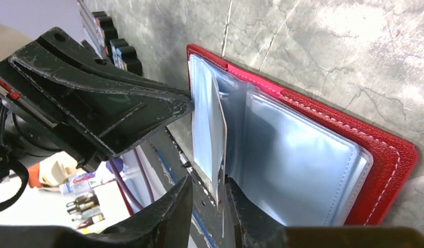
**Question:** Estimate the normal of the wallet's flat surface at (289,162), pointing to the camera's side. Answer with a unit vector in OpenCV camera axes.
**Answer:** [-0.84, 0.24, -0.48]

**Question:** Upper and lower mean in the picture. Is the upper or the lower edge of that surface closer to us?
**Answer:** Upper.

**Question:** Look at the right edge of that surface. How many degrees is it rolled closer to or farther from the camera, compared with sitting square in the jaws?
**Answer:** Closer by 56°.

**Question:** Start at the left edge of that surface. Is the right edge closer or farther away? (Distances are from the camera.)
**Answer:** Closer.

